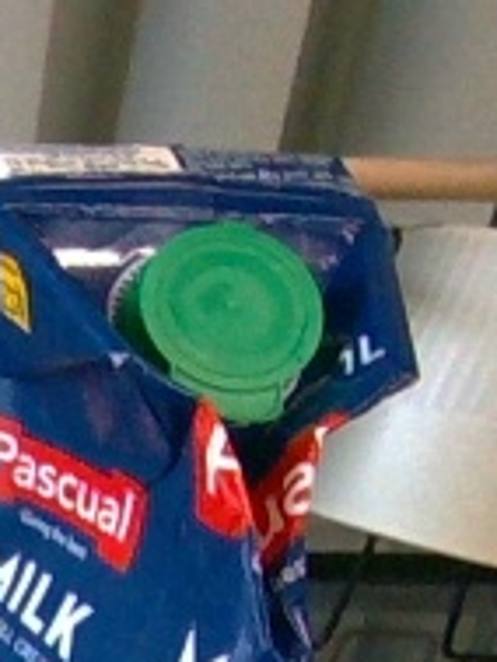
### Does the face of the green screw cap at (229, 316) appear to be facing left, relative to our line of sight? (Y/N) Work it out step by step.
Normal (right, down, forward): (0.35, -0.55, -0.76)
Result: N

